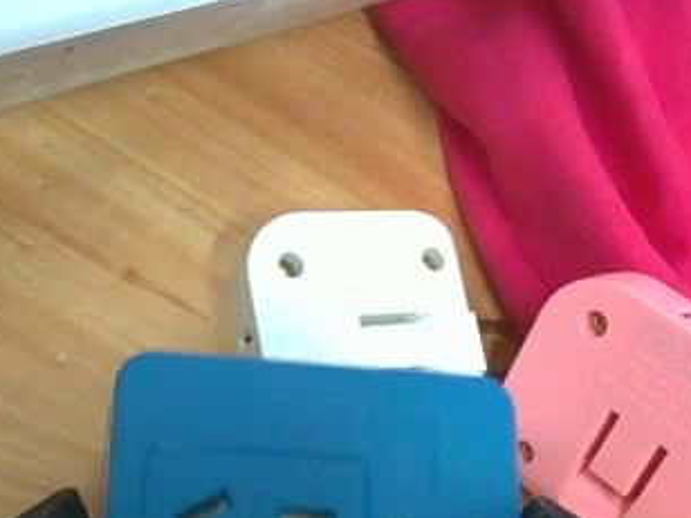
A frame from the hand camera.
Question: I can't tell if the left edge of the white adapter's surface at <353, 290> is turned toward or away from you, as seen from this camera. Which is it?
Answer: toward

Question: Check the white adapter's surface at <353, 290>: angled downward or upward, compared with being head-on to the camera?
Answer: up

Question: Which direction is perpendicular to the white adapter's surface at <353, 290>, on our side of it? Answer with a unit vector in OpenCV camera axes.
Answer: x=0.40, y=-0.36, z=-0.84

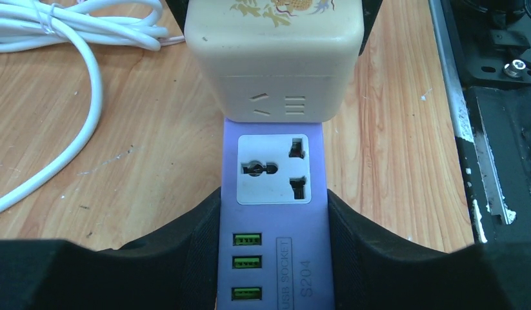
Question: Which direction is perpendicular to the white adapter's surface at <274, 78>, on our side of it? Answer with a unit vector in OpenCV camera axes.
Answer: x=-0.04, y=0.94, z=-0.34

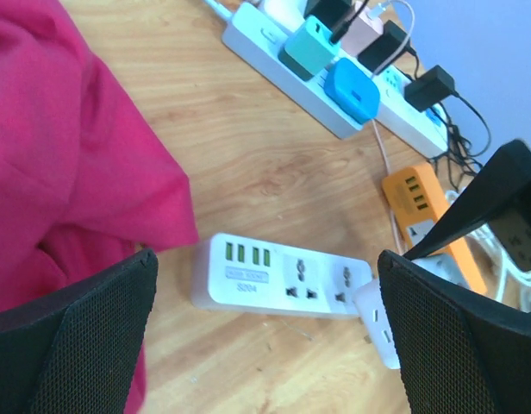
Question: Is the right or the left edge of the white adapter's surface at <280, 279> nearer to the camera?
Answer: left

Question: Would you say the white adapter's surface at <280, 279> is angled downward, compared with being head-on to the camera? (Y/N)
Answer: N

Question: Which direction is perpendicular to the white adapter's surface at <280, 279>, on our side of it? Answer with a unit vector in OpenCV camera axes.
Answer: x=0.55, y=-0.32, z=-0.77

